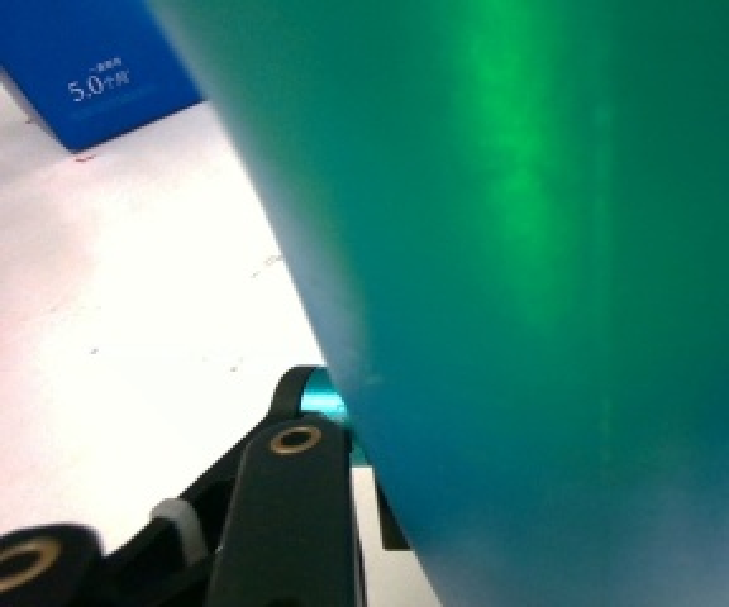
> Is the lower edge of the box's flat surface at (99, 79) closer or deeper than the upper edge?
deeper
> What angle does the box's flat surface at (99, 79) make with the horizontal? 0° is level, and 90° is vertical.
87°
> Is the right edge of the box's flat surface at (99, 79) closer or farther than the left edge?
farther
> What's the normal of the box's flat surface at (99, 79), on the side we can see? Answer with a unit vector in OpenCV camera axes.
x=0.54, y=0.48, z=-0.69
